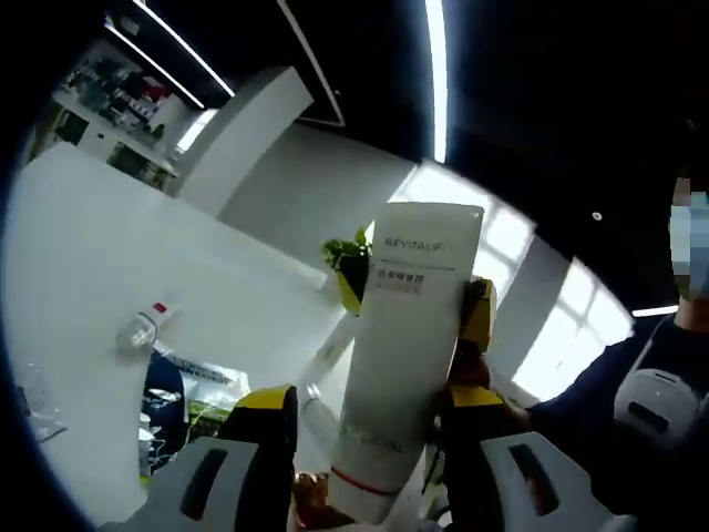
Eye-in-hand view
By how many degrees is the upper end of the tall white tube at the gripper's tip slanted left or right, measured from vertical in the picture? Right by 14°.
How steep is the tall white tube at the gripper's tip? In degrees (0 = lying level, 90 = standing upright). 67°.
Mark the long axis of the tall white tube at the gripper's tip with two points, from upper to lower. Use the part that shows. (430, 197) and (351, 518)
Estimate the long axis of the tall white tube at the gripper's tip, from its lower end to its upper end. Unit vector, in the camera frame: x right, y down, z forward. x=0.22, y=-0.97, z=0.14
